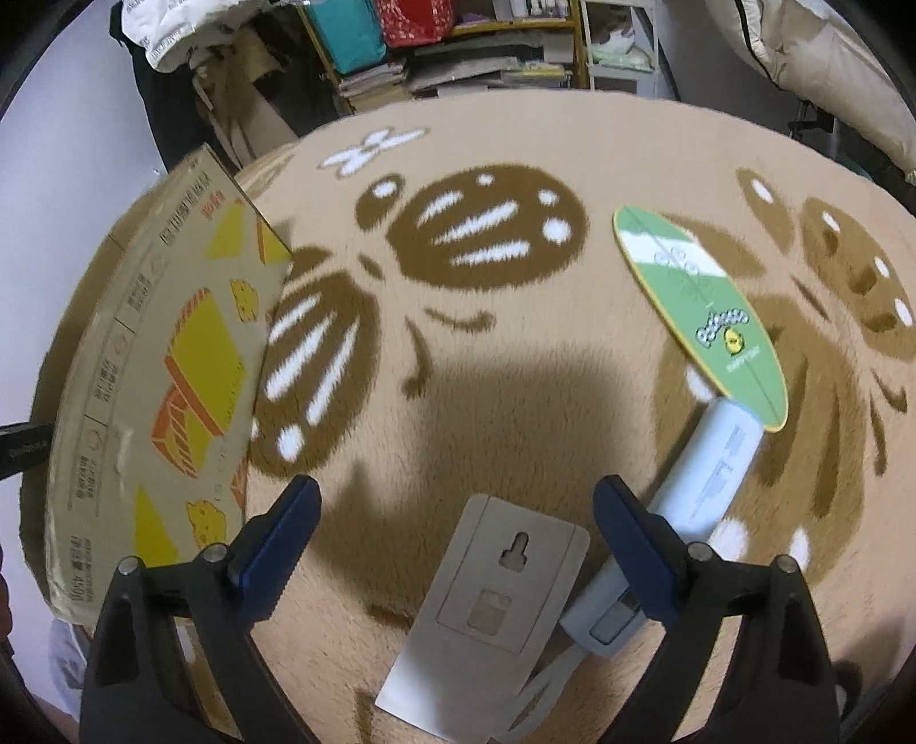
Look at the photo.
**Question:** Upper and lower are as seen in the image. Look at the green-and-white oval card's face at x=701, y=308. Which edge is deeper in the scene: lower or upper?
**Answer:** upper

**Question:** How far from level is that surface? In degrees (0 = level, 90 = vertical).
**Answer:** 0°

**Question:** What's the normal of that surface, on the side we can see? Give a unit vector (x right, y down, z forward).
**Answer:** [-0.21, -0.40, -0.89]

